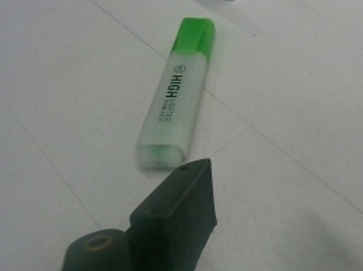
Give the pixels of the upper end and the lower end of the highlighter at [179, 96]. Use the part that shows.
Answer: [204, 17] and [156, 171]
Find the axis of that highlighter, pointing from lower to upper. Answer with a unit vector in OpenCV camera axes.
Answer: x=0.21, y=-0.79, z=0.58
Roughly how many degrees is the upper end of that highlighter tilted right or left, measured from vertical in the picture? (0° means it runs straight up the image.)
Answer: 17 deg right
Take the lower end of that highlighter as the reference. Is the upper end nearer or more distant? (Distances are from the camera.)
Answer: more distant
